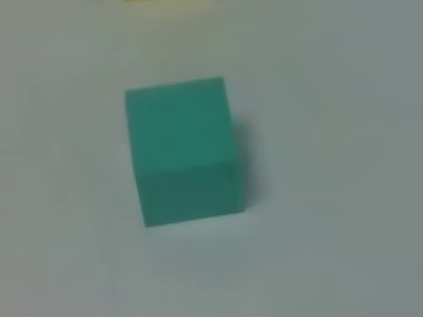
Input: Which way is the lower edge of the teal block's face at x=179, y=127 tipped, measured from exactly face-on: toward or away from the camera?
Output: toward
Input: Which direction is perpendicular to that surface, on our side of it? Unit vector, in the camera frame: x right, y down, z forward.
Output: x=-0.06, y=-0.53, z=-0.85
